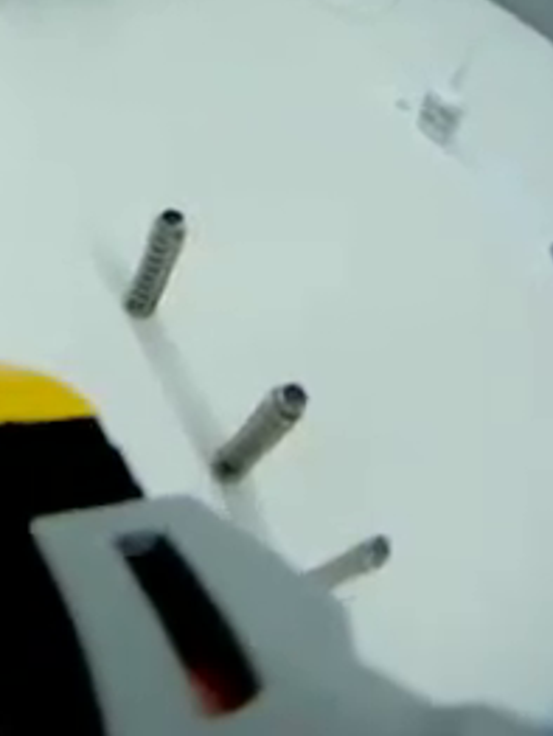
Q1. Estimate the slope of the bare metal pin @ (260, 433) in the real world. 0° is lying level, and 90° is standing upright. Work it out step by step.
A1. Ends: lower (218, 477); upper (299, 386)
Axis, upper to lower (right, down, forward): x=-0.40, y=0.55, z=0.73
Up: x=0.40, y=-0.53, z=-0.75
Result: 88°

